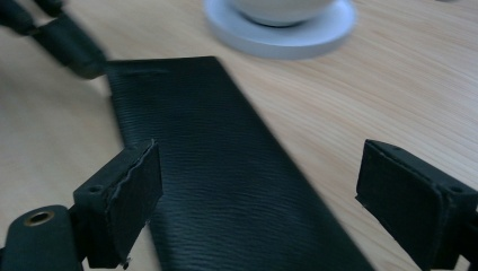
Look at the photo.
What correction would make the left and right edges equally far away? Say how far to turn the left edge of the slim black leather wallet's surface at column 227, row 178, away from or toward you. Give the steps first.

Normal (right, down, forward): x=0.07, y=-0.56, z=-0.82
Result: turn it 2° away from me

